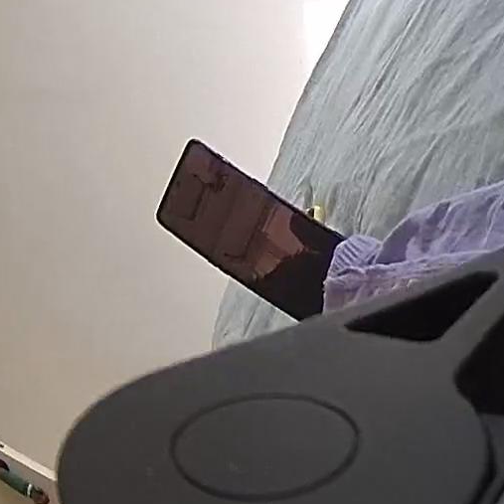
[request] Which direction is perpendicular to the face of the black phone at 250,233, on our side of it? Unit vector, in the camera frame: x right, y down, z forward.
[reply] [-0.33, 0.05, -0.94]
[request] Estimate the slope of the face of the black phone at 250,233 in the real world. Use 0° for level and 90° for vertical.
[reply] 68 degrees
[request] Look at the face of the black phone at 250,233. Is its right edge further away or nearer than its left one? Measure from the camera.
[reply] Nearer
